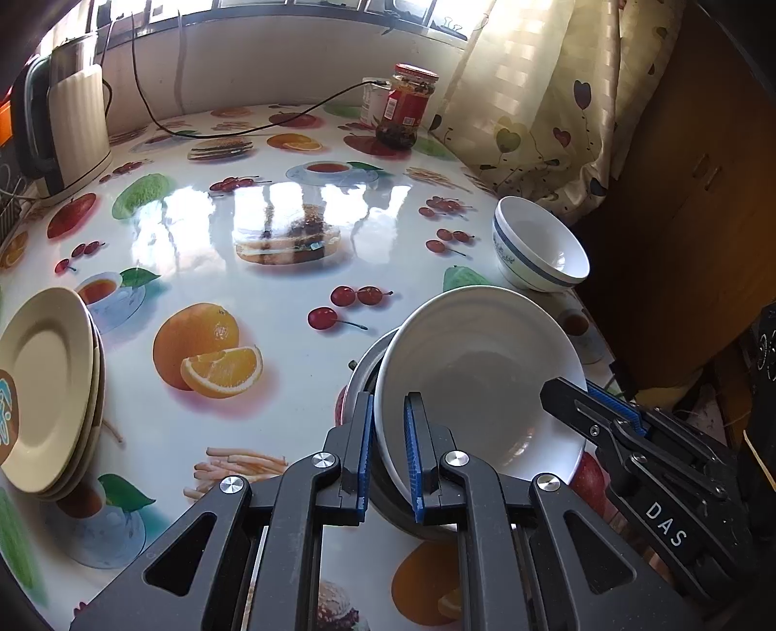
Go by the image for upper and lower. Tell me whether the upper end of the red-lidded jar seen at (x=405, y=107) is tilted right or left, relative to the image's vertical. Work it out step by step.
Ends: upper (x=419, y=67); lower (x=392, y=148)
Result: right

